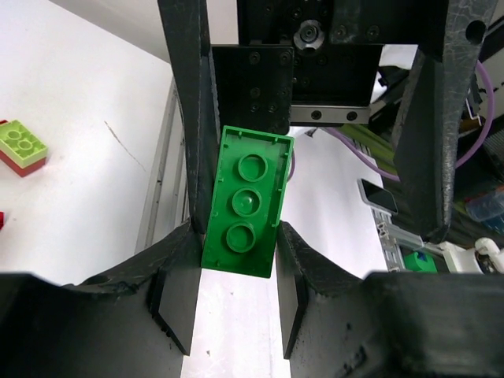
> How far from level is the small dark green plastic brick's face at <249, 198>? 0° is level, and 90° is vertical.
44°
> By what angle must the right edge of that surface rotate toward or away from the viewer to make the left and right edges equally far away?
turn it toward the viewer by 2°
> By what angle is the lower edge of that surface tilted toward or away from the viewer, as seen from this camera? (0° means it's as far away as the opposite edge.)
toward by 1°
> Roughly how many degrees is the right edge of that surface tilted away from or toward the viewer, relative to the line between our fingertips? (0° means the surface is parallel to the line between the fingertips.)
away by 3°
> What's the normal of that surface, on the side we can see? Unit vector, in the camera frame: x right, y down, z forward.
[0.05, -0.05, -1.00]
